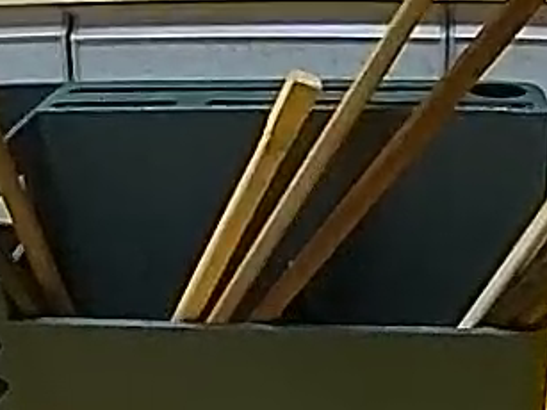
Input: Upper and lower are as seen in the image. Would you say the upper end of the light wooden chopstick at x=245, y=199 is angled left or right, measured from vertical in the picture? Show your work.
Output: Ends: upper x=311, y=74; lower x=181, y=325
Result: Right.
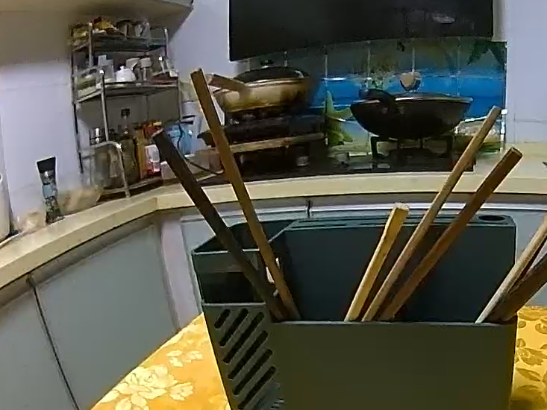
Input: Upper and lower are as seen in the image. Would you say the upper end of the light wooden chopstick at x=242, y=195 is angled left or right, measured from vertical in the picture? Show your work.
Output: Ends: upper x=195, y=70; lower x=297, y=319
Result: Left.
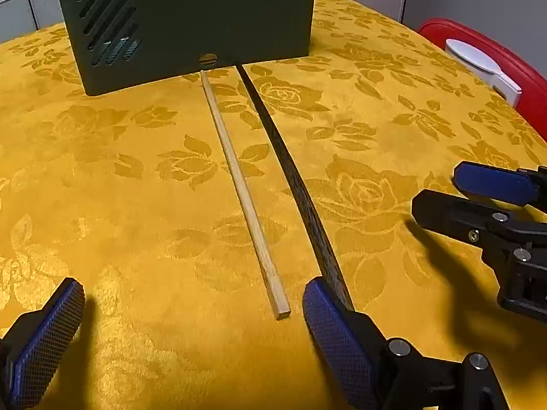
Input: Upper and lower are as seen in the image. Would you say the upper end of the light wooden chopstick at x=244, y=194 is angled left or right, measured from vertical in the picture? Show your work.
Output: Ends: upper x=199, y=71; lower x=282, y=318
Result: Left.
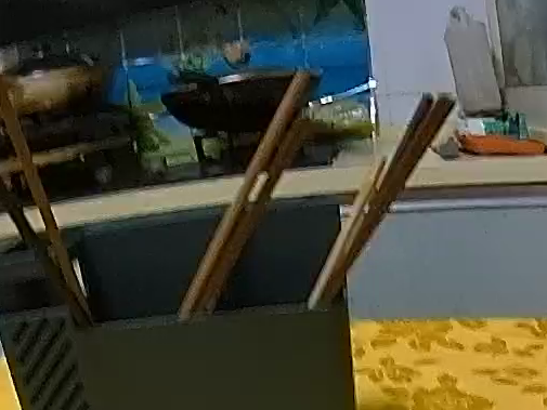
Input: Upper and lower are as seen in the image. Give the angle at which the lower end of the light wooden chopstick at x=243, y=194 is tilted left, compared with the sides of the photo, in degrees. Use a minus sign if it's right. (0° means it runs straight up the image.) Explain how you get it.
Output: Ends: lower x=181, y=319; upper x=307, y=71
Result: 27
